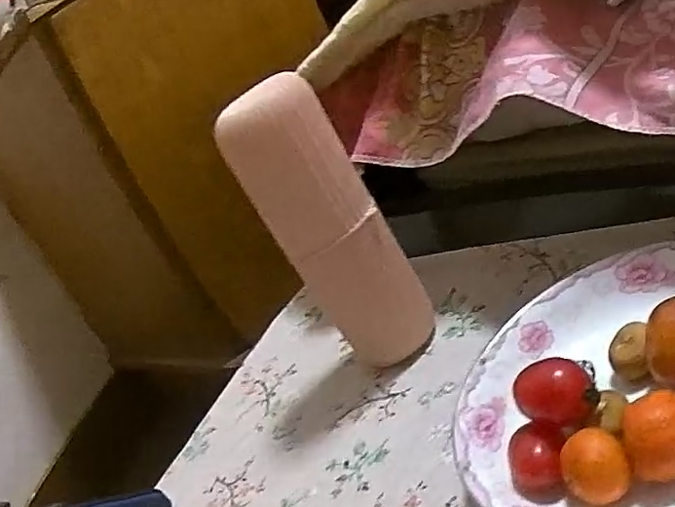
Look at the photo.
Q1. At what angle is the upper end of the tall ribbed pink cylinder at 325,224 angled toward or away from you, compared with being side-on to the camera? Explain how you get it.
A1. Ends: upper 250,89; lower 408,357
Axis, lower to upper (right, down, forward): (-0.50, -0.77, -0.39)
Result: 21 degrees toward me

